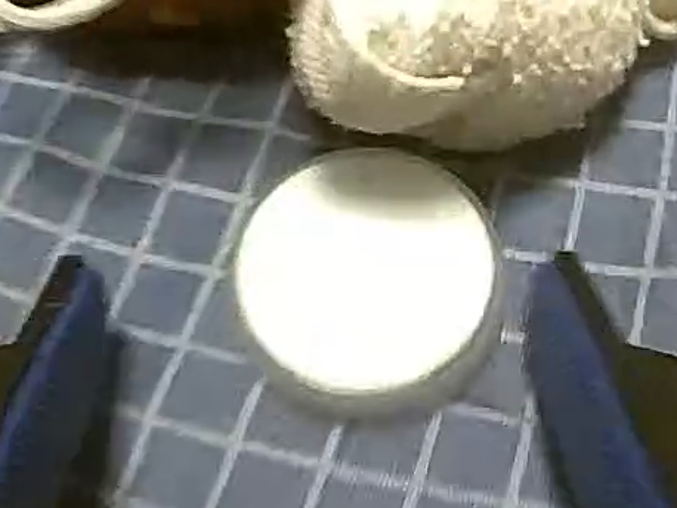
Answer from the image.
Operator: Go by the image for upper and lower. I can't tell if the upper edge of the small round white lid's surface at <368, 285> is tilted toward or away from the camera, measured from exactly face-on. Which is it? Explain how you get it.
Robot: Normal (right, down, forward): [-0.07, -0.36, -0.93]
Result: Away from the camera
